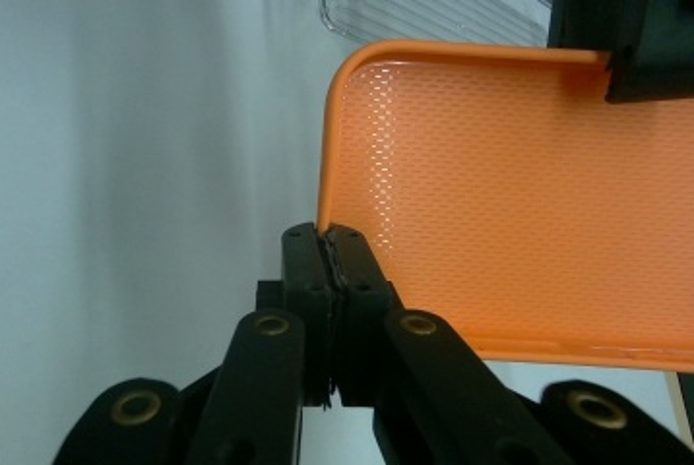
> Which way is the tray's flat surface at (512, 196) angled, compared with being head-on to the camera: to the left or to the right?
right
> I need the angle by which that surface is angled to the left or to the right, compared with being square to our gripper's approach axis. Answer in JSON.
{"direction": "left", "degrees": 2}
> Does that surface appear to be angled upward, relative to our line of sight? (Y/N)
N
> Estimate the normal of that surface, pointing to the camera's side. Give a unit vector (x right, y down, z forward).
(0.11, 0.29, -0.95)
